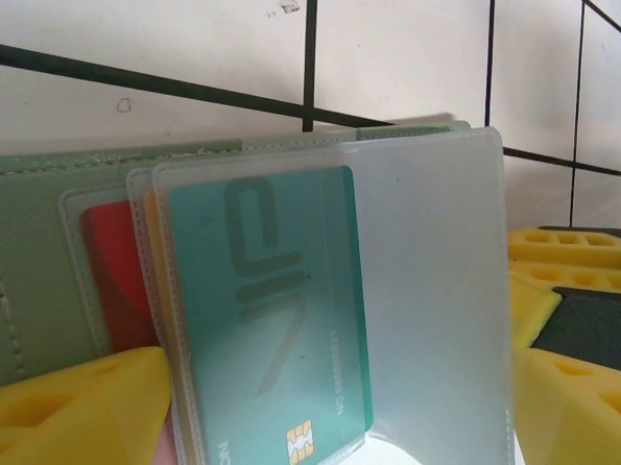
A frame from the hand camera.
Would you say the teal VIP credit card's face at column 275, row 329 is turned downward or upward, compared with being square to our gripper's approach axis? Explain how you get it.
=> Normal (right, down, forward): (0.60, 0.10, -0.79)
Fingers: (0.05, -0.48, 0.88)
Result: upward
